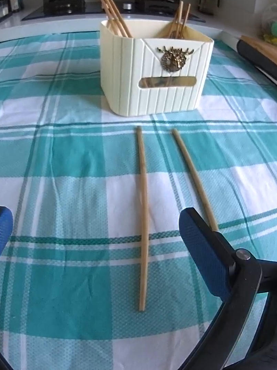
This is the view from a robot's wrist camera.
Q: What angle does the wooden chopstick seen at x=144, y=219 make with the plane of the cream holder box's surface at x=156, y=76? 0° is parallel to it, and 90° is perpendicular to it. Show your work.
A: Ends: upper x=140, y=126; lower x=142, y=311
Axis, lower to upper (right, down, forward): [-0.02, -0.82, 0.57]
Other normal: [0.29, 0.81, -0.51]
Result: 74 degrees.
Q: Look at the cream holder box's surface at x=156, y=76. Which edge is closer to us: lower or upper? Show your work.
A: Normal (right, down, forward): [0.29, 0.81, -0.51]
Result: Upper.
